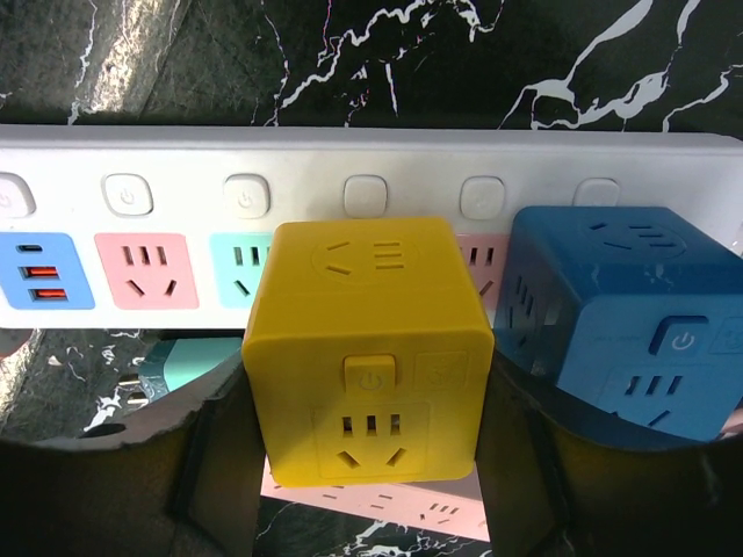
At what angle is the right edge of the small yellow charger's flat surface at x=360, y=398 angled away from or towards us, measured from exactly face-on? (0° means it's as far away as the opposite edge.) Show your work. Normal (right, down, forward): x=0.05, y=0.47, z=-0.88
Result: away by 2 degrees
